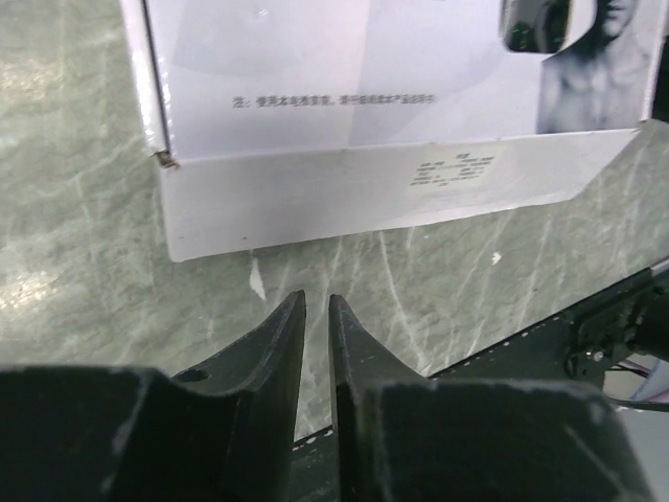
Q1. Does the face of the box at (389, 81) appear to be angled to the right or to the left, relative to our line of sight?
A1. Right.

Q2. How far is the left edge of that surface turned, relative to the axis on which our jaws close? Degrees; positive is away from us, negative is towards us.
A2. -26

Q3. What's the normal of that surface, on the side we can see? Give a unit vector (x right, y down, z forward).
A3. (0.43, 0.24, -0.87)

